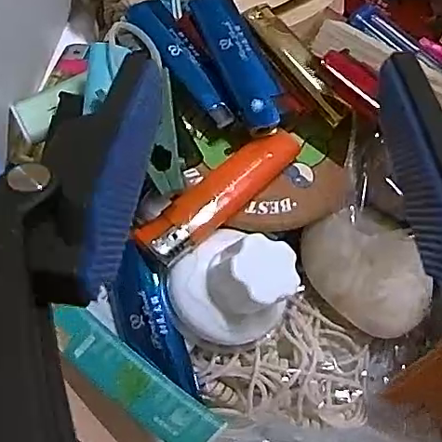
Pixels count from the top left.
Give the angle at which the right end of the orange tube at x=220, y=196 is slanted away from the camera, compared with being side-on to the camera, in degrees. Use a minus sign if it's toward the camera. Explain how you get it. Ends: right x=294, y=135; left x=144, y=253
Axis, left to right (right, down, forward): (0.71, -0.60, 0.36)
Result: 23
